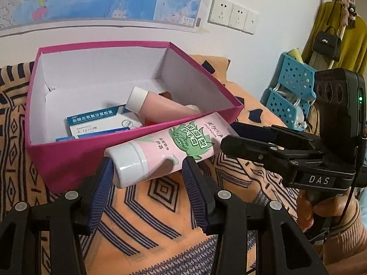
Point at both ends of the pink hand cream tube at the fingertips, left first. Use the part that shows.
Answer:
(110, 172) and (232, 123)
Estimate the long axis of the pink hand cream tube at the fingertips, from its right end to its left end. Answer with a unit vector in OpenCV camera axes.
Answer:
(-0.71, 0.27, -0.65)
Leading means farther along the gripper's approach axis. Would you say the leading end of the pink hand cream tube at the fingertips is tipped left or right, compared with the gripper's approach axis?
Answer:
right
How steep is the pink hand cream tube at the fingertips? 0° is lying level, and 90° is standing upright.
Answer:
3 deg
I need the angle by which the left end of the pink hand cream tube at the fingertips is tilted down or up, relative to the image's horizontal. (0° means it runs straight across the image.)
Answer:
down by 22 deg
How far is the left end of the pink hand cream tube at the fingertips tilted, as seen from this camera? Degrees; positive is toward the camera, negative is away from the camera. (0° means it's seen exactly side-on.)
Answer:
42
